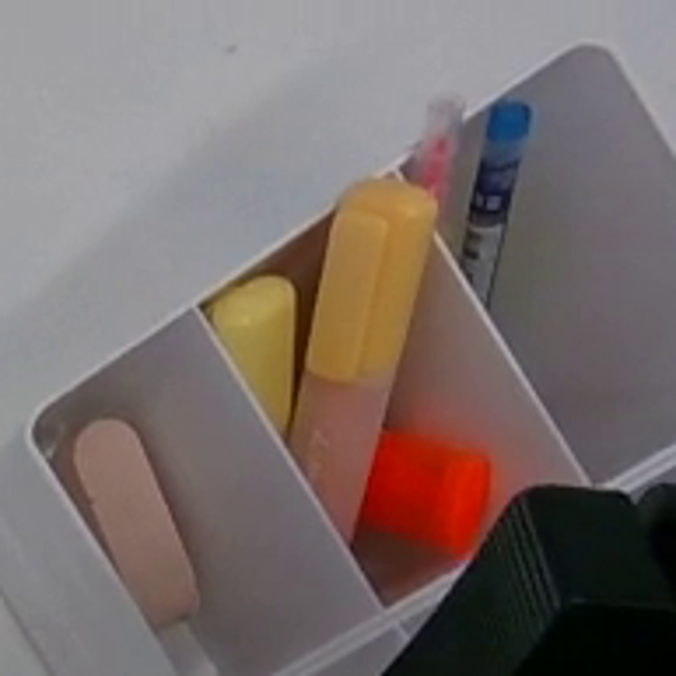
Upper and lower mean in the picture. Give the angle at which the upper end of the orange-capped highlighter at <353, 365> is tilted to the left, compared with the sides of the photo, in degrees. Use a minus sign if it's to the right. -10
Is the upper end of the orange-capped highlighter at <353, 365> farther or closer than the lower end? closer
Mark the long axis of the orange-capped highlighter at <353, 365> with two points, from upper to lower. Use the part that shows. <386, 180> and <323, 535>
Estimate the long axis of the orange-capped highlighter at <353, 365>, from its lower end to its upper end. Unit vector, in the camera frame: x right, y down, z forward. (0.09, -0.91, -0.40)
